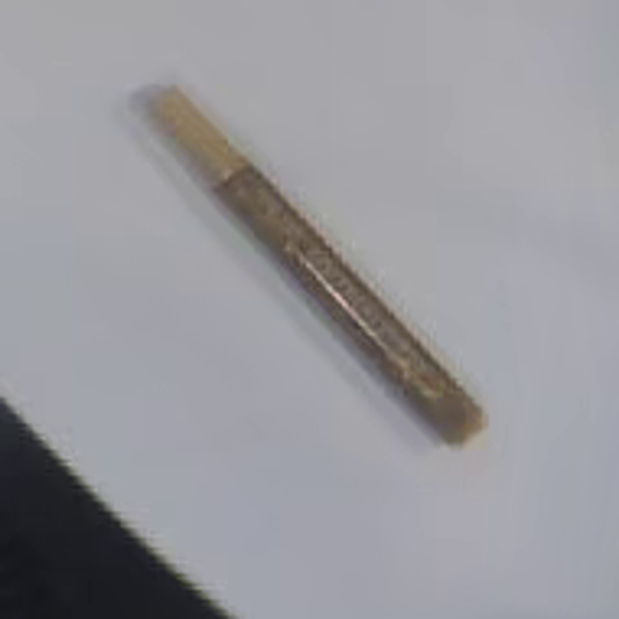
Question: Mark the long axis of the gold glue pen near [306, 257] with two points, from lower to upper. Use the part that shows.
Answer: [472, 438] and [155, 93]

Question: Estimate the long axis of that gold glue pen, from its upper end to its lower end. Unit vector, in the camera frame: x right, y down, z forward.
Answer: [0.64, 0.76, 0.11]

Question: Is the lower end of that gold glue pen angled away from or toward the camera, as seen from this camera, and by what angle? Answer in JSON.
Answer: {"direction": "away", "degrees": 5}

